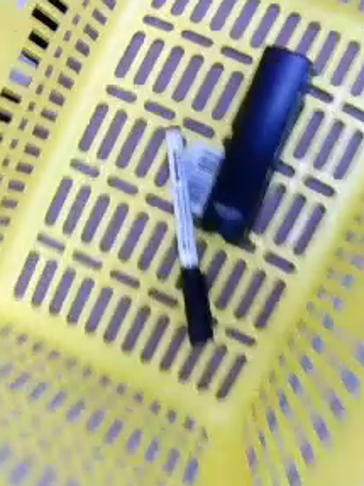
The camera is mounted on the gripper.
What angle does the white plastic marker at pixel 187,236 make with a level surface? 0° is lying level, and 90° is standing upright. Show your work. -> Ends: upper 171,129; lower 202,344
Axis, lower to upper (right, down, forward): (-0.14, -0.99, 0.09)
Up: (-0.12, 0.03, -0.99)
Result: 6 deg
